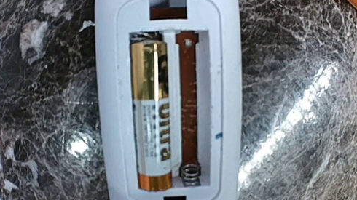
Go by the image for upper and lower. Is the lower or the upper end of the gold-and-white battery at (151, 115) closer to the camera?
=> the upper end
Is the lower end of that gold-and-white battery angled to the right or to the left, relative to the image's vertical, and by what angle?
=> to the right by 3 degrees
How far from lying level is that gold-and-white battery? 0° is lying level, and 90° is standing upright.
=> 2 degrees
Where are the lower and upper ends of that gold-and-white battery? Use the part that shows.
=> (156, 191) and (148, 39)
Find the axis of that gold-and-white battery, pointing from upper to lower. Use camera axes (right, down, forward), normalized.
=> (0.03, 0.99, 0.14)
